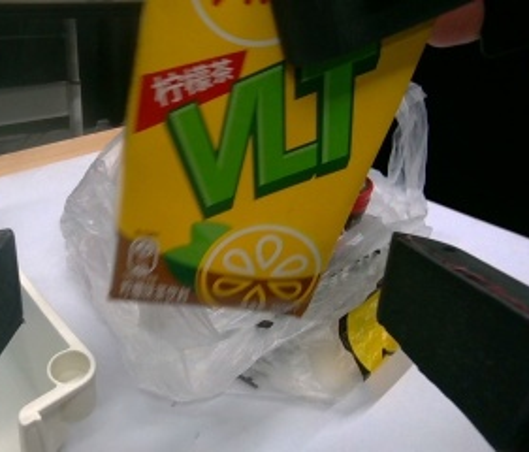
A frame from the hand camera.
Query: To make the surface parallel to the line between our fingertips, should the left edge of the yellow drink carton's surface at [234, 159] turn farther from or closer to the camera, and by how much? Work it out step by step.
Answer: Normal (right, down, forward): (0.24, 0.49, -0.84)
Line between the fingertips: (0.97, 0.00, 0.25)
Result: turn it farther from the camera by 1°
